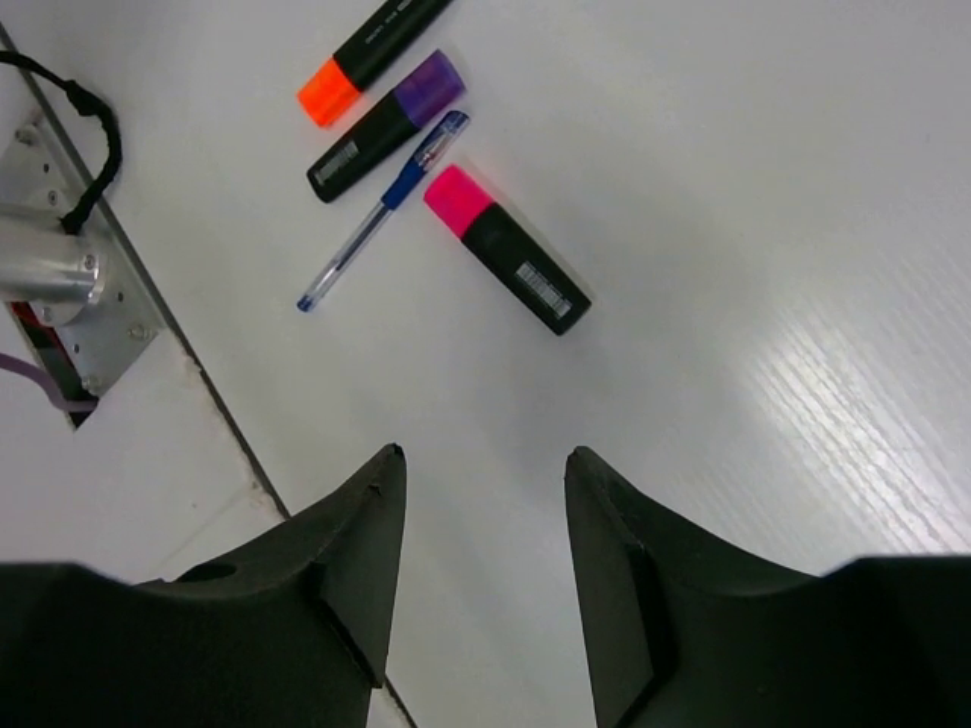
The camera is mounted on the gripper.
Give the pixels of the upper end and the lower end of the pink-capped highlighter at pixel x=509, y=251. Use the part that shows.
x=439, y=177 and x=576, y=322
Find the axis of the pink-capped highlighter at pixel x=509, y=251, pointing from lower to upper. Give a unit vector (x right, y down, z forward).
x=-0.66, y=-0.73, z=0.17
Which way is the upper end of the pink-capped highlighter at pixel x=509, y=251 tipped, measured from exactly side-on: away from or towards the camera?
away from the camera
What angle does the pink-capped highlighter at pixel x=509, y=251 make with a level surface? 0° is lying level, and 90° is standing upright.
3 degrees
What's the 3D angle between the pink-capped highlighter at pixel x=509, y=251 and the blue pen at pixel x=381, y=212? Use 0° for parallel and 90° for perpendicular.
89 degrees
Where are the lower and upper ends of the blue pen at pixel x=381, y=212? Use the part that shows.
x=301, y=310 and x=463, y=112
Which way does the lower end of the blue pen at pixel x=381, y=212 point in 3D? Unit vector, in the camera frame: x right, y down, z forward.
x=-0.67, y=0.66, z=0.35
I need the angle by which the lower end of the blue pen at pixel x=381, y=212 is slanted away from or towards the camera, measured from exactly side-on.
away from the camera by 18 degrees
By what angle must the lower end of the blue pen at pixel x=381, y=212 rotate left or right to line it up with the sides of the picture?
turn it right by 39 degrees
